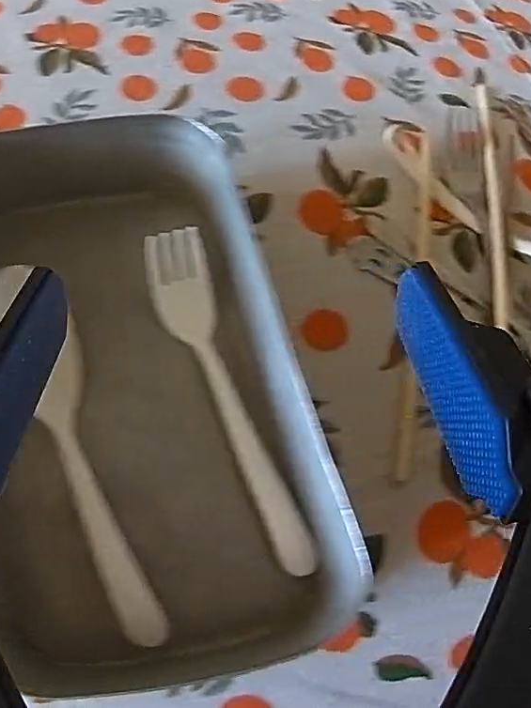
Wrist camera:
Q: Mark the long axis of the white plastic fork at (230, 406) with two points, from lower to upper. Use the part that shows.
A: (309, 574) and (158, 232)
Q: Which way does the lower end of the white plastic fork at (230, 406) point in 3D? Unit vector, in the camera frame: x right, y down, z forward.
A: [0.41, 0.88, -0.25]
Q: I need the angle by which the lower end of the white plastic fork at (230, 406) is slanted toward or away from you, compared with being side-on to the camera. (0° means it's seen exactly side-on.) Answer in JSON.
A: {"direction": "toward", "degrees": 12}
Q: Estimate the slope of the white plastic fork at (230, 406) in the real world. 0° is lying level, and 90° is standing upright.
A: 1 deg.
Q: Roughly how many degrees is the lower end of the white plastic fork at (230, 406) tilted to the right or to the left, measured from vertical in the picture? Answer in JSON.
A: {"direction": "right", "degrees": 24}
